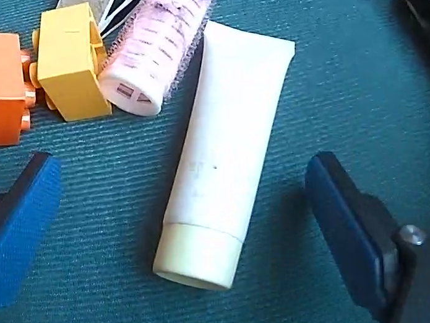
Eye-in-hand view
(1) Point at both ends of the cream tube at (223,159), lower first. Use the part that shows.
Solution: (187,285) and (254,30)
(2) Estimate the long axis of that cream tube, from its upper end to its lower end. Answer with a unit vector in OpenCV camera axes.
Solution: (-0.24, 0.90, -0.38)
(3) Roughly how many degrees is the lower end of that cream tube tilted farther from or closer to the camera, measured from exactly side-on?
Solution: closer by 26 deg
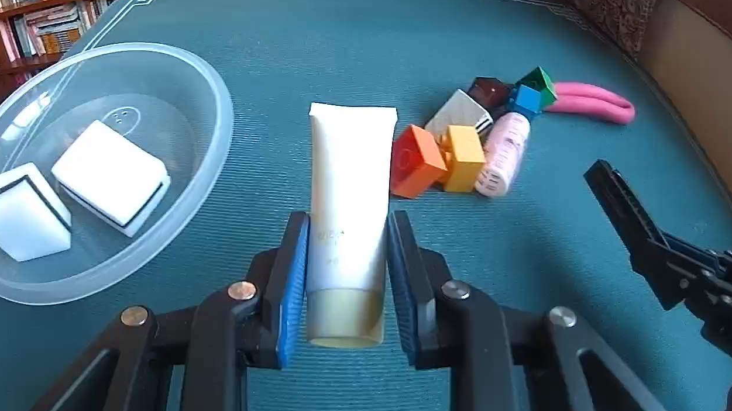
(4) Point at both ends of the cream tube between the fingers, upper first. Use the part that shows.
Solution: (356,105) and (342,347)
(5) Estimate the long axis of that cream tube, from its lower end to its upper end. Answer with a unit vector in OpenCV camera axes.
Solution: (0.04, -0.97, 0.26)
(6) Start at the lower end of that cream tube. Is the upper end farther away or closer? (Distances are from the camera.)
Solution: farther away
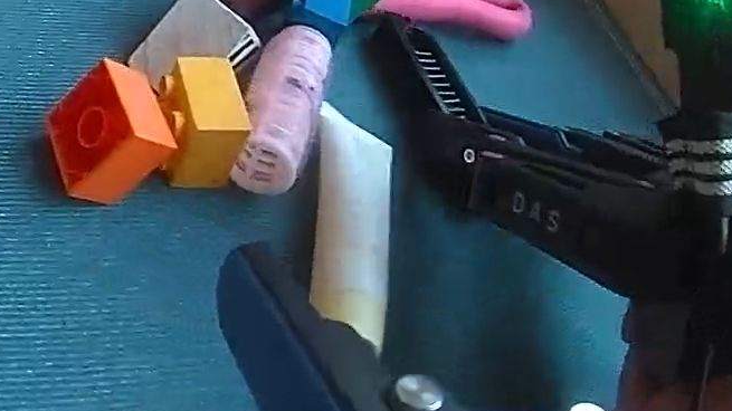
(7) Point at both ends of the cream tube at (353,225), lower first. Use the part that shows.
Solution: (346,349) and (351,100)
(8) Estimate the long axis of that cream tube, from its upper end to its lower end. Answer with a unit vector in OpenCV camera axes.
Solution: (0.03, 0.78, -0.62)
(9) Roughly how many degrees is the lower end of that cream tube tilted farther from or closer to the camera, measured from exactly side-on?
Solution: closer by 38 deg
